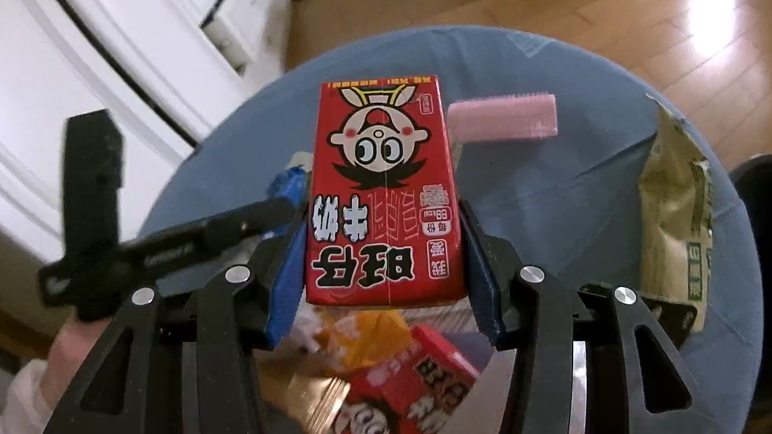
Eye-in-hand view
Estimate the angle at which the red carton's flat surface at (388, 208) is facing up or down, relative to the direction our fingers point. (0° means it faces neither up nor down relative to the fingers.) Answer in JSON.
{"direction": "up", "degrees": 41}
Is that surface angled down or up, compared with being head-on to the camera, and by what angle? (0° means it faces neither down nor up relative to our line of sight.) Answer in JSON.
{"direction": "up", "degrees": 13}
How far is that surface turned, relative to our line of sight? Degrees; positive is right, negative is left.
-3
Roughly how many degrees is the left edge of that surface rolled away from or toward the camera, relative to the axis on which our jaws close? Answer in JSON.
{"direction": "away", "degrees": 4}
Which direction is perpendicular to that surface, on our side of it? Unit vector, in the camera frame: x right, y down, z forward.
x=-0.05, y=-0.20, z=-0.98
